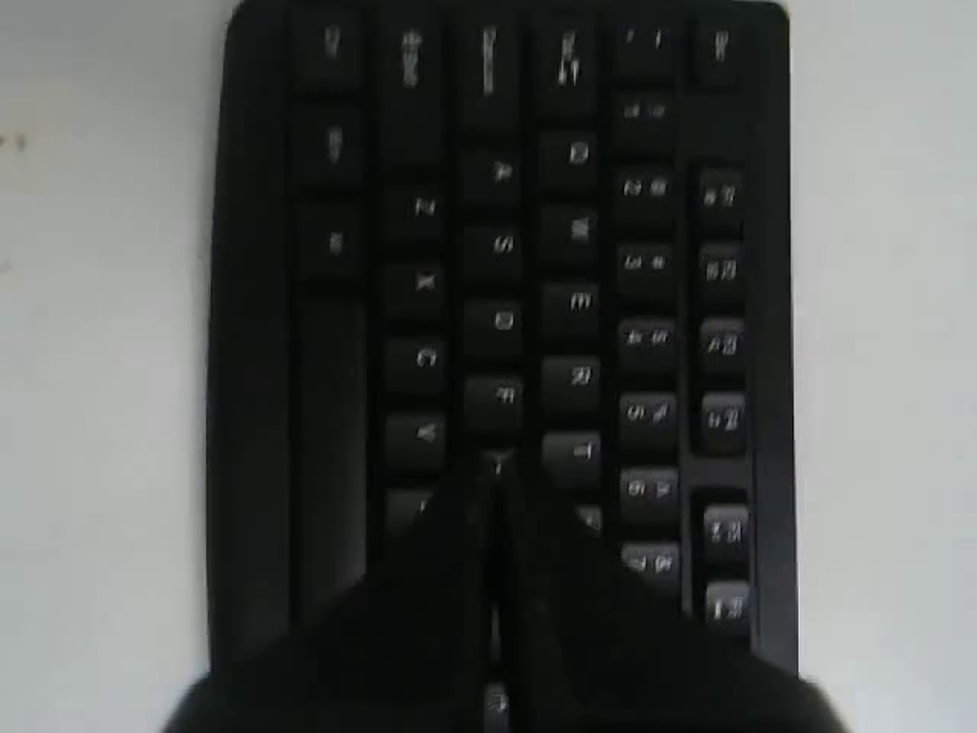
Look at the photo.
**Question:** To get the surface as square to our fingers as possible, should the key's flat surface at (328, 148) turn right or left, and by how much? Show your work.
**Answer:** Normal (right, down, forward): x=0.00, y=0.02, z=-1.00
Fingers: x=-0.01, y=-0.39, z=0.92
Result: turn it 1° right

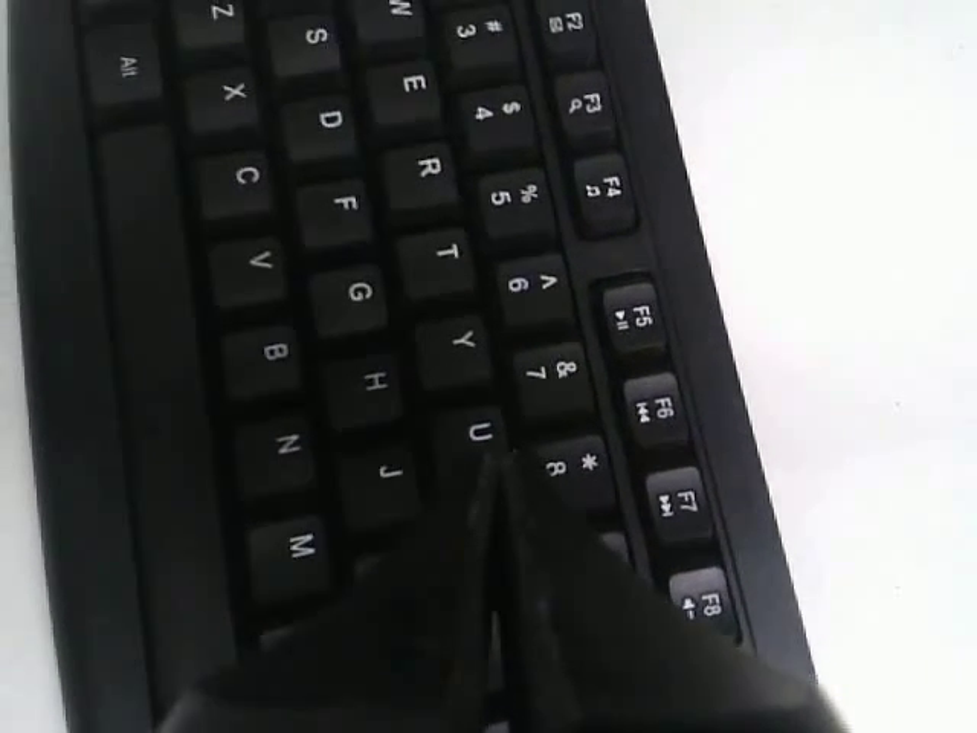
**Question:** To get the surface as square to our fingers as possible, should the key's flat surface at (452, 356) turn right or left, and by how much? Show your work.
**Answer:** Normal (right, down, forward): x=0.06, y=-0.13, z=-0.99
Fingers: x=-0.01, y=-0.39, z=0.92
Result: turn it 2° left

